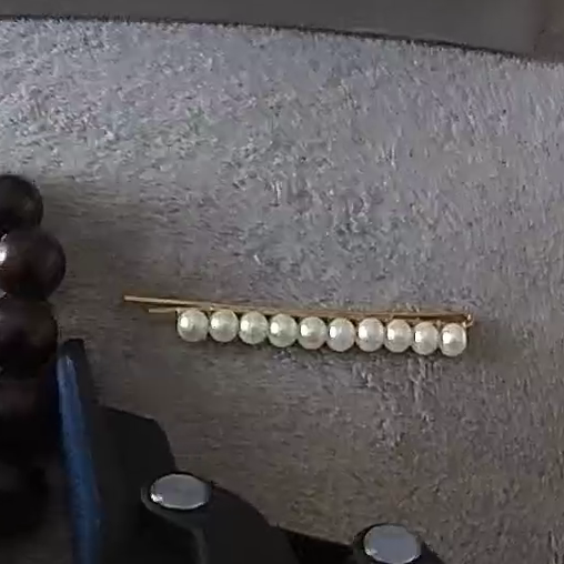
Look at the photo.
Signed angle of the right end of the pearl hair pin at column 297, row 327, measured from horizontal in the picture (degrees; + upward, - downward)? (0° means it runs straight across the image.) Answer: -4
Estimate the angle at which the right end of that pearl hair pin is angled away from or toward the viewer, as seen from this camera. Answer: 5 degrees away from the viewer
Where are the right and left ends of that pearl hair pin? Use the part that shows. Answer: column 472, row 335 and column 121, row 313
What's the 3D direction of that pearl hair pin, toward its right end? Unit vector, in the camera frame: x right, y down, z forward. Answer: (1.00, 0.07, 0.05)
